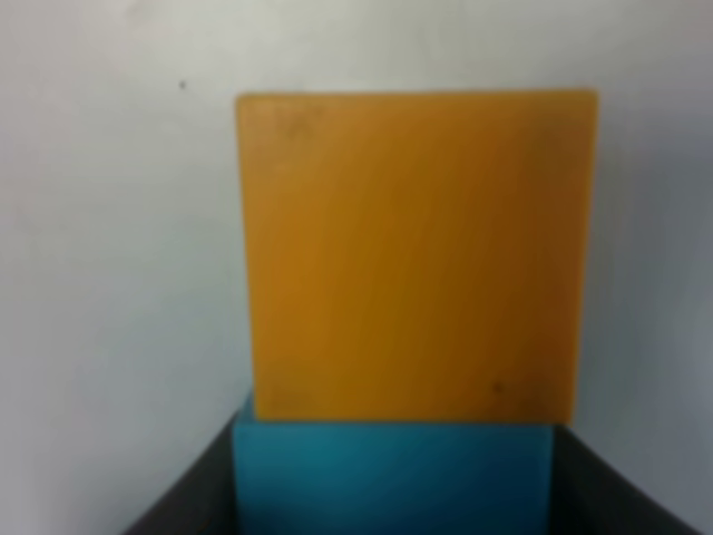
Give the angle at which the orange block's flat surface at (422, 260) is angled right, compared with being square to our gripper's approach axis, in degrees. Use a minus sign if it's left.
-2
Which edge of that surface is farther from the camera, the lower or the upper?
lower
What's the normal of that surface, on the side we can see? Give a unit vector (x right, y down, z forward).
(-0.03, 0.30, -0.95)
